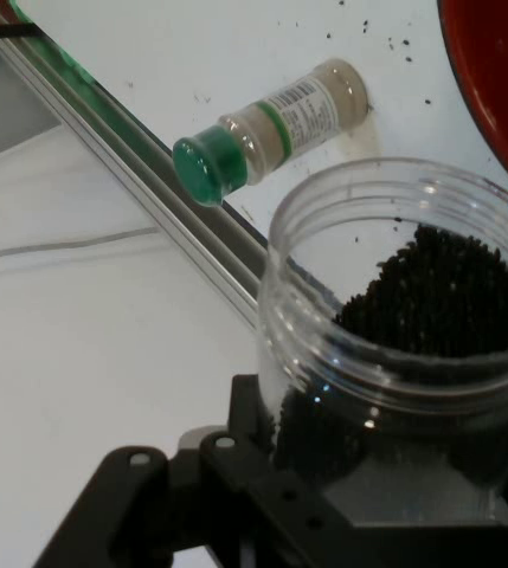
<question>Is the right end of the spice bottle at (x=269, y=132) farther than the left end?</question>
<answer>yes</answer>
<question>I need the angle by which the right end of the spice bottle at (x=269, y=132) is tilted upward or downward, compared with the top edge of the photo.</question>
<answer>30 deg up</answer>
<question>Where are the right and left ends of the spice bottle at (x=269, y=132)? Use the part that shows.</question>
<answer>(x=361, y=79) and (x=182, y=183)</answer>
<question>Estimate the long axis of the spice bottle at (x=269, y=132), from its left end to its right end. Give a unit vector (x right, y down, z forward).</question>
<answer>(0.76, -0.51, 0.40)</answer>
